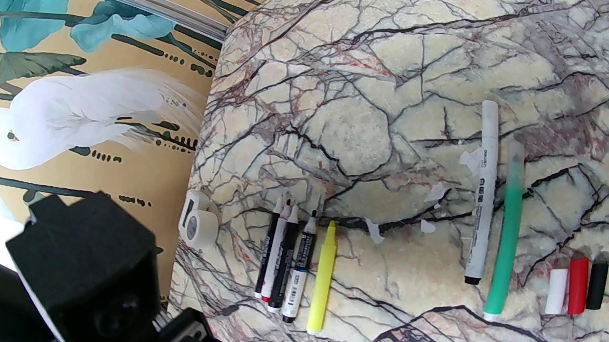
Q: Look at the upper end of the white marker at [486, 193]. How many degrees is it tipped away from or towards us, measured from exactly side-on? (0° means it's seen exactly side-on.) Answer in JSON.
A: {"direction": "away", "degrees": 11}
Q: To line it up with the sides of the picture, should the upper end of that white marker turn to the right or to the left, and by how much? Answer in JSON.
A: {"turn": "left", "degrees": 6}
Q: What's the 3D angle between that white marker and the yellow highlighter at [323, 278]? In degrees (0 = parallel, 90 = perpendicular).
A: 4 degrees
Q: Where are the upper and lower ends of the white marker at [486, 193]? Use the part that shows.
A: [489, 100] and [470, 284]
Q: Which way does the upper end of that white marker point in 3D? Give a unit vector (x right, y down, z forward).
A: (0.19, -0.97, 0.15)
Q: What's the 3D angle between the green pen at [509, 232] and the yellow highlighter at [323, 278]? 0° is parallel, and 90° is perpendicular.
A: 4 degrees
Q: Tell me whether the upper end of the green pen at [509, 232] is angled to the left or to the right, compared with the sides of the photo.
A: Right
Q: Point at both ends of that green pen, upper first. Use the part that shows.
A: [516, 141] and [489, 321]
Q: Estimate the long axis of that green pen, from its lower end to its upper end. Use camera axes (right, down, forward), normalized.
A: (0.20, -0.97, 0.16)
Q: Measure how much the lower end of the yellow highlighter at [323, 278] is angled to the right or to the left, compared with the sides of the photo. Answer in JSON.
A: {"direction": "left", "degrees": 11}
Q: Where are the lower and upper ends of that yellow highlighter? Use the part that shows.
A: [312, 334] and [333, 221]
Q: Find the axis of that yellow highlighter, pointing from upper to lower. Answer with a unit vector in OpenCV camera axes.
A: (-0.15, 0.96, -0.21)
